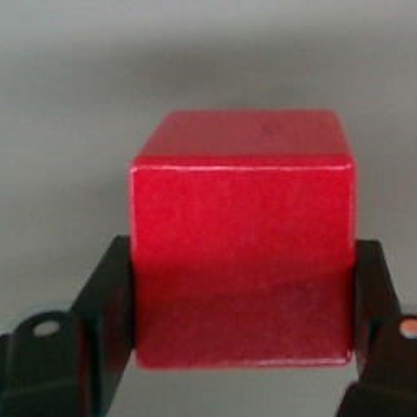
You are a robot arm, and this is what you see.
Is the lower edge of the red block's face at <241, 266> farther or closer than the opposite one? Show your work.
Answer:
Normal (right, down, forward): [-0.11, 0.37, -0.92]
Result: farther
